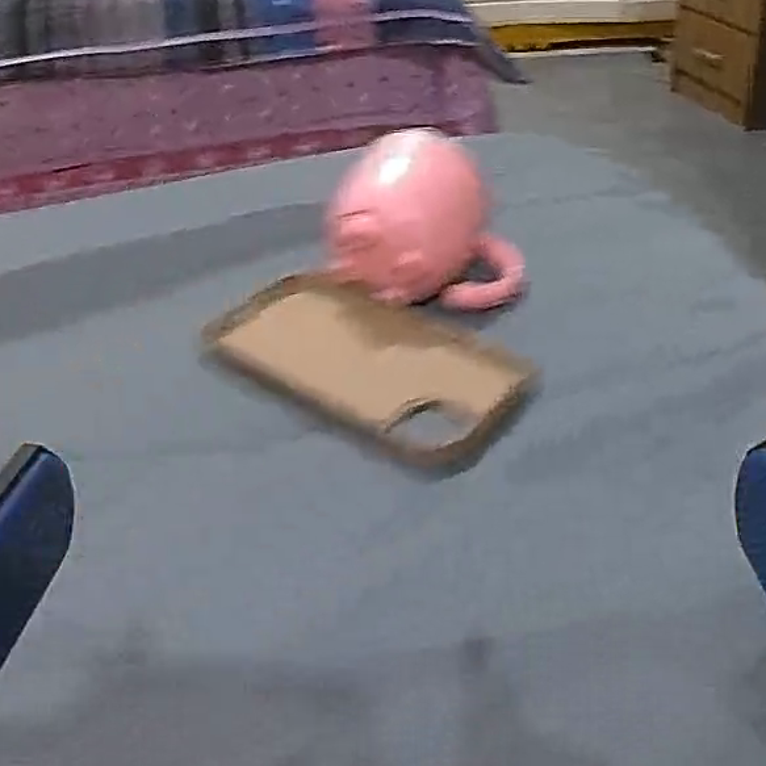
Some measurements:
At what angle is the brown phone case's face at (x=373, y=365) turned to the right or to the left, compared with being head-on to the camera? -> 6 degrees left.
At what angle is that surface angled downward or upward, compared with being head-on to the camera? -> 51 degrees up.
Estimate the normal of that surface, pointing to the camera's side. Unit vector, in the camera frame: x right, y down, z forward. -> (-0.05, -0.76, -0.65)
